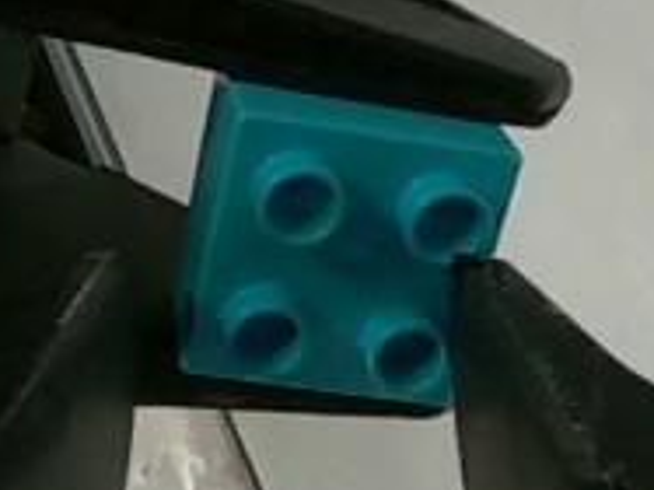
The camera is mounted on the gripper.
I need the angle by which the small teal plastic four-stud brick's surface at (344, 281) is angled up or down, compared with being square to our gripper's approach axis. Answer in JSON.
{"direction": "up", "degrees": 29}
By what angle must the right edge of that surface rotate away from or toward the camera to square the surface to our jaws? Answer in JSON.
{"turn": "toward", "degrees": 3}
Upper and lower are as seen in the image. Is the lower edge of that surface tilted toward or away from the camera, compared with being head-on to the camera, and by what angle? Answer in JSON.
{"direction": "away", "degrees": 28}
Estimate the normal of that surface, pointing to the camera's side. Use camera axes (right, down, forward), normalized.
(0.07, 0.44, -0.89)
